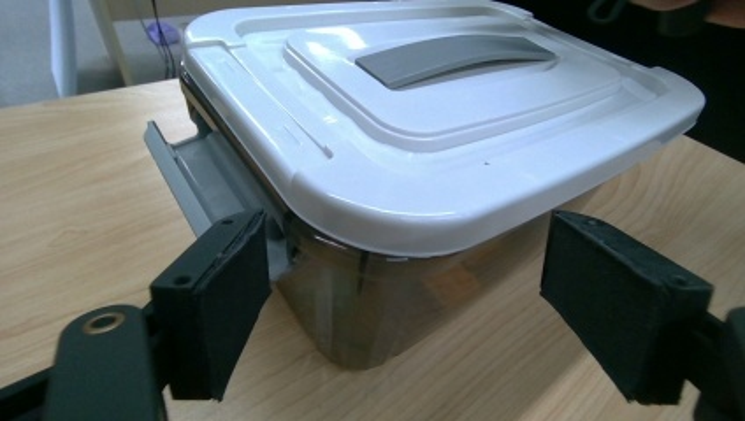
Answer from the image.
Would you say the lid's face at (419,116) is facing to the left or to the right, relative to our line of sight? right
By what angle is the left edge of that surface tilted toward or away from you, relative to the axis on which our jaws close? toward by 8 degrees
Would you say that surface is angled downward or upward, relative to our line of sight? up
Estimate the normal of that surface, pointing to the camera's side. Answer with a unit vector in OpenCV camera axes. x=0.14, y=-0.71, z=-0.69
